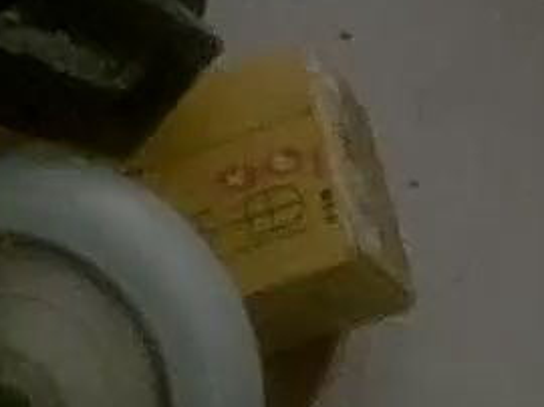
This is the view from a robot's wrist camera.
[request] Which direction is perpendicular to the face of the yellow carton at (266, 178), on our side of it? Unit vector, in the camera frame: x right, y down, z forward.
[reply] x=-0.25, y=-0.33, z=-0.91
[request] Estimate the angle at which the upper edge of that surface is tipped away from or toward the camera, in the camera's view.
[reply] Away from the camera by 21°.
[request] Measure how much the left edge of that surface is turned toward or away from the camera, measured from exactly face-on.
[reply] Away from the camera by 16°.
